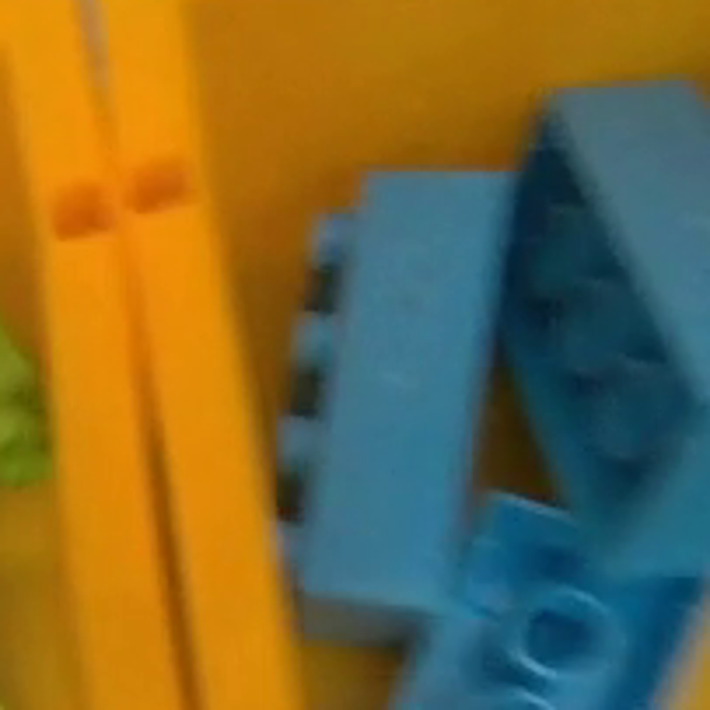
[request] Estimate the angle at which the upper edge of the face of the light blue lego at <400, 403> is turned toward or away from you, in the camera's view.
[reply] 20 degrees away from me
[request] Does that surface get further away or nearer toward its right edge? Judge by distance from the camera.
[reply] further away
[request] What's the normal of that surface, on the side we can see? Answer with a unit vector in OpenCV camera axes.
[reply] x=0.13, y=-0.37, z=-0.92
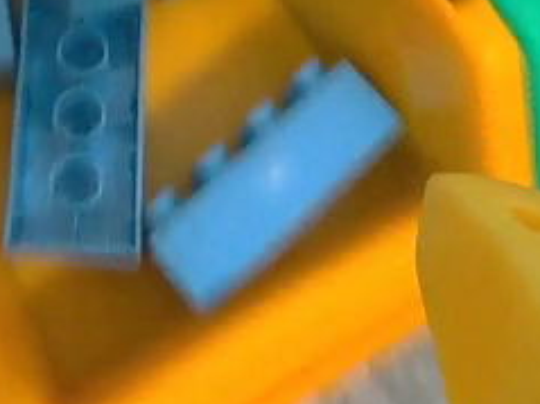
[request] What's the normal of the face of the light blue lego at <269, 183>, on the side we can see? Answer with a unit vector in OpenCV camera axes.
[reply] x=0.10, y=-0.16, z=-0.98
